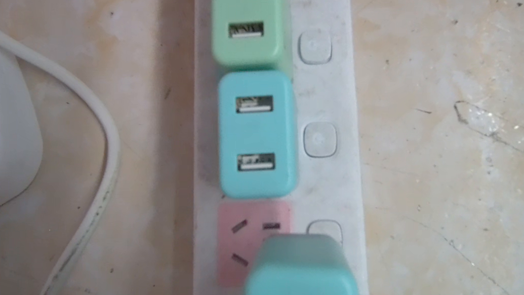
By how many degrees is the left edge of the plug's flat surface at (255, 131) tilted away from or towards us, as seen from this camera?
away from us by 7°
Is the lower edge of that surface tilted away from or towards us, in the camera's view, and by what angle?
towards us by 6°
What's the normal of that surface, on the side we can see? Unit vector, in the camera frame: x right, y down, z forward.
x=-0.10, y=-0.06, z=-0.99
